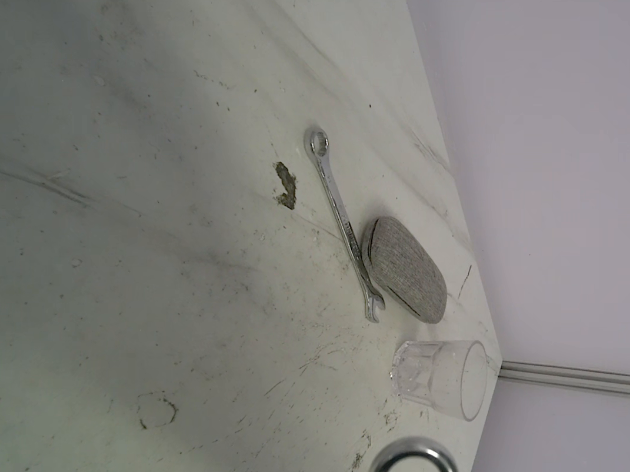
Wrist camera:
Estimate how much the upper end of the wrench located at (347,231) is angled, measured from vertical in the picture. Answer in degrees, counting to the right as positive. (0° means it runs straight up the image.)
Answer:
-20
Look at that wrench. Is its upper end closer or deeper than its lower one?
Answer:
closer
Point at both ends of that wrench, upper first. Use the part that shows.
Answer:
(309,129) and (380,321)
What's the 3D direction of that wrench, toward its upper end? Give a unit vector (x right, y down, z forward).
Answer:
x=-0.37, y=-0.87, z=-0.33
